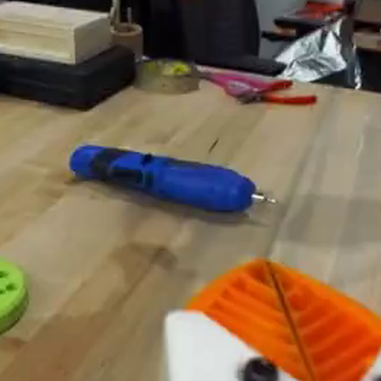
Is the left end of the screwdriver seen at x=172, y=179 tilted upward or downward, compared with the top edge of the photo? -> up
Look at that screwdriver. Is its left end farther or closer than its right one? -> farther
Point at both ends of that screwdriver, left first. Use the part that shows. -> x=71, y=155 and x=274, y=202
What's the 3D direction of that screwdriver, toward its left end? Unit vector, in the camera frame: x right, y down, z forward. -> [-0.93, -0.22, 0.31]
